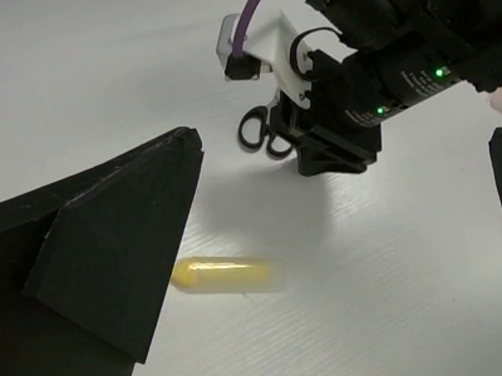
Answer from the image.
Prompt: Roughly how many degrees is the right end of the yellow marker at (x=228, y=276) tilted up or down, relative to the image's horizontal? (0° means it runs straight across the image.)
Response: 0°.

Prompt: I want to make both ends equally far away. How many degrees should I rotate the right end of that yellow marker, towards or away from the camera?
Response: Turn it towards the camera by 7°.

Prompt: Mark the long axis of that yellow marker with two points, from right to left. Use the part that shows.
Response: (x=282, y=275) and (x=171, y=276)

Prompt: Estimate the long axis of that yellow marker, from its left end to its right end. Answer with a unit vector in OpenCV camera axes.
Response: [0.99, 0.08, 0.15]

